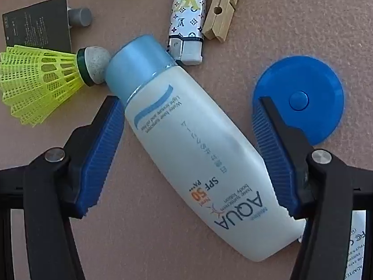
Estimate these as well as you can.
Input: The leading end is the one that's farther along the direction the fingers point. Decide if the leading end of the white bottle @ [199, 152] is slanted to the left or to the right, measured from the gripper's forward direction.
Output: left
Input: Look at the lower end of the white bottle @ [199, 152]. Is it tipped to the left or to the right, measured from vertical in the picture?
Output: right
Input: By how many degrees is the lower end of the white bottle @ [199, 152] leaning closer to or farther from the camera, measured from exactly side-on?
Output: 6 degrees closer
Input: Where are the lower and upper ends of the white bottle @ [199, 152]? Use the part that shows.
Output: [278, 253] and [126, 44]
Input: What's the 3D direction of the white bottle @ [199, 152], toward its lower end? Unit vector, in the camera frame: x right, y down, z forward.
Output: (0.56, 0.81, -0.15)
